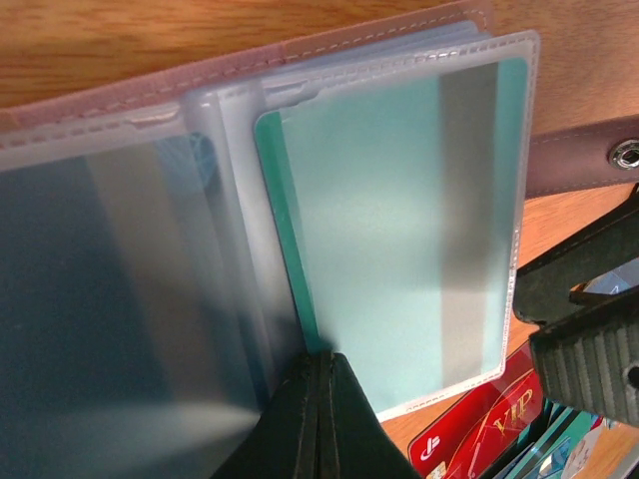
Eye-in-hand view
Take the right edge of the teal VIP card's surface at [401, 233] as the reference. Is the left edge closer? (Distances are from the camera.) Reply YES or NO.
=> YES
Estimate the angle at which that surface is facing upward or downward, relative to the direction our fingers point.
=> 1° downward.
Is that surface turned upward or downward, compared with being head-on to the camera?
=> Downward.
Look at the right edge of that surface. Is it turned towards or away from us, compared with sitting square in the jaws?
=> Away from us.
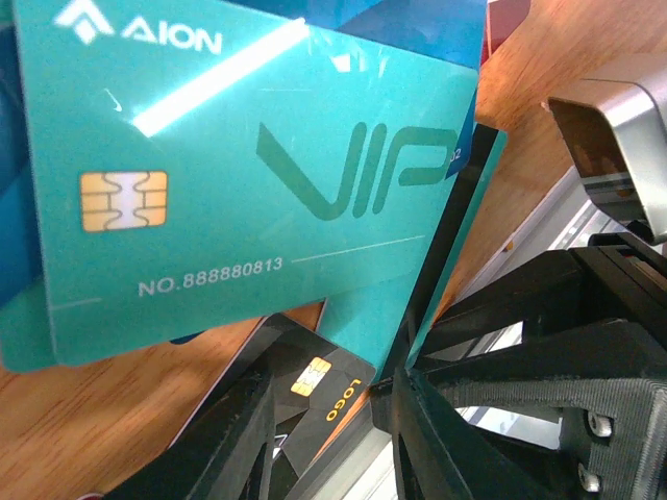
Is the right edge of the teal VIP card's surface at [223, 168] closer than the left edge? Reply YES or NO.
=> NO
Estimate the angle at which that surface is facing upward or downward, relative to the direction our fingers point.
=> 9° downward.
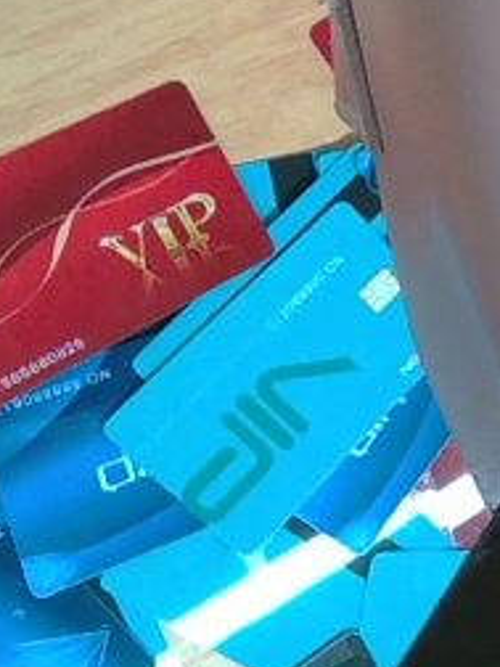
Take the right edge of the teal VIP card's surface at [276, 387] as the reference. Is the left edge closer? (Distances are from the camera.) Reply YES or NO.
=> YES
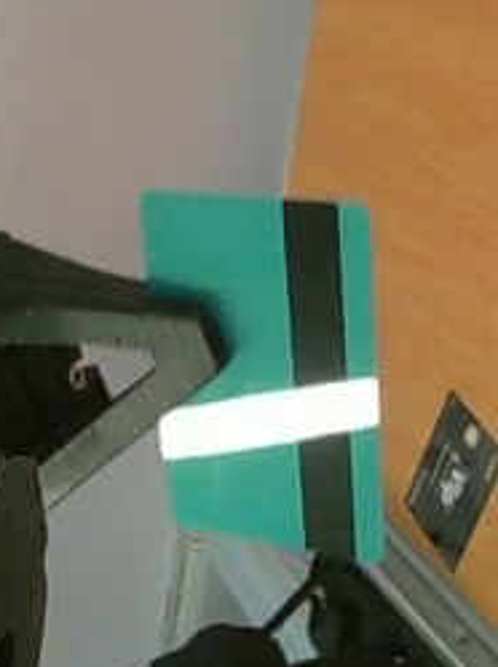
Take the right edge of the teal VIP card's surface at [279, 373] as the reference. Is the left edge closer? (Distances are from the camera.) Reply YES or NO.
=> NO
